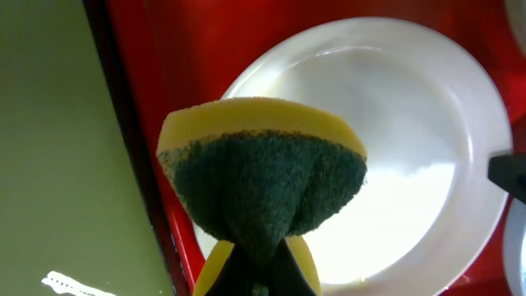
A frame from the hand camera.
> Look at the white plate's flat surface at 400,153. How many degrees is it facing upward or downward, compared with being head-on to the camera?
down by 17 degrees
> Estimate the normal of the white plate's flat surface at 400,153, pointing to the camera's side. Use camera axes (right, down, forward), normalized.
x=0.06, y=0.24, z=-0.97
